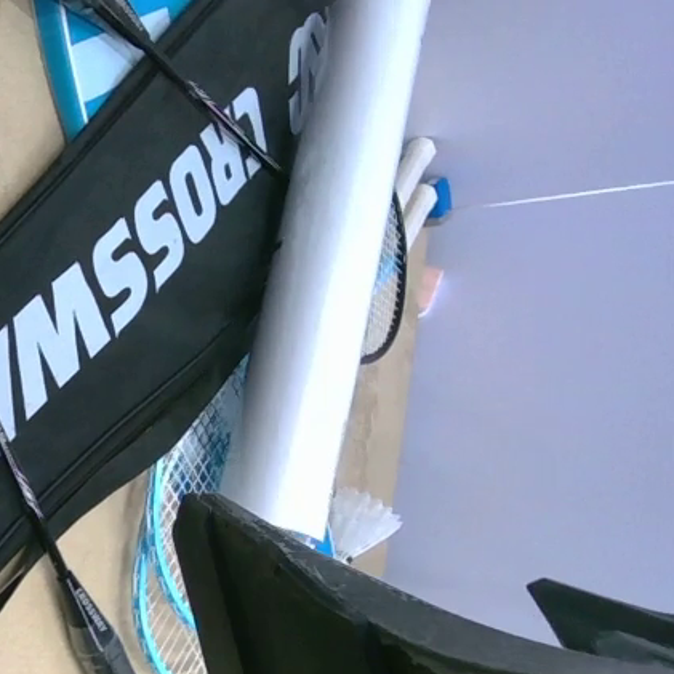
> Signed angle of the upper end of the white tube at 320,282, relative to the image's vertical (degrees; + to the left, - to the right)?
-12
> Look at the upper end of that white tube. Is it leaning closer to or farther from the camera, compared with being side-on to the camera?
farther
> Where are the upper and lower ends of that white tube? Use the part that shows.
381,0 and 265,525
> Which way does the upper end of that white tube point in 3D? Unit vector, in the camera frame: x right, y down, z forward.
x=0.18, y=-0.95, z=0.24
